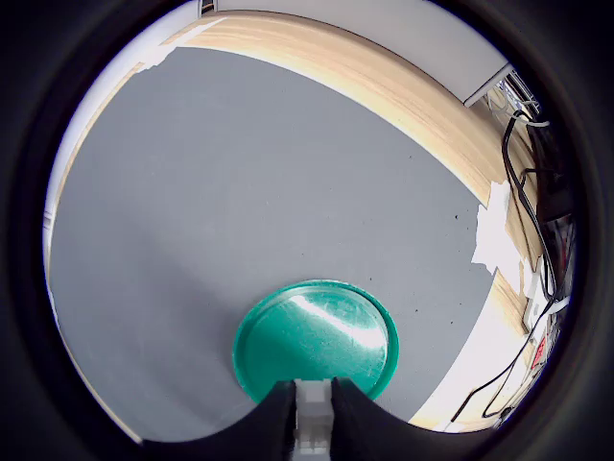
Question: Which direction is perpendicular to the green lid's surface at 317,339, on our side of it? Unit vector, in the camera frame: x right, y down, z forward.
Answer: (0.10, -0.15, -0.98)

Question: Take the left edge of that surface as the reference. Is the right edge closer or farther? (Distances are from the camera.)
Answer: farther

